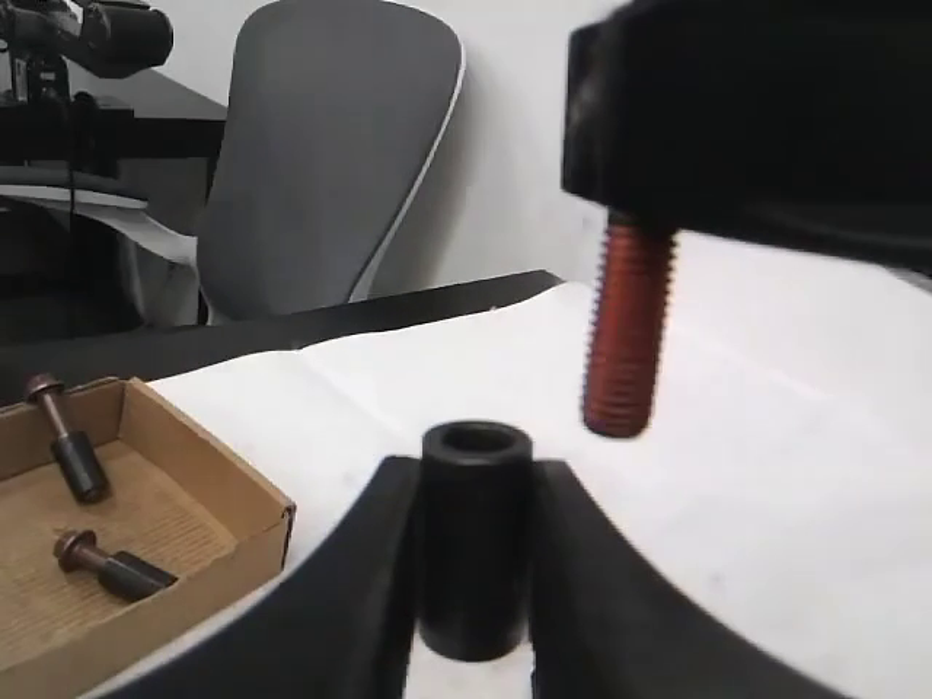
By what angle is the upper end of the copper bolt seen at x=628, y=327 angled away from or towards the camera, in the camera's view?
19° towards
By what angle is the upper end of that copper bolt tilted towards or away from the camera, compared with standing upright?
3° away
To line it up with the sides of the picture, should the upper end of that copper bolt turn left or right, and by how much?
turn it 6° left
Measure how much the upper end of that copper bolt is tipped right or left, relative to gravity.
10° left
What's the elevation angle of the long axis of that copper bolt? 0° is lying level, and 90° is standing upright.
79°
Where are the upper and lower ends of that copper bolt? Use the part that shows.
x=639, y=216 and x=617, y=437
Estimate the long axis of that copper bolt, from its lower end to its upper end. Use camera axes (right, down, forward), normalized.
x=0.02, y=-0.93, z=-0.35
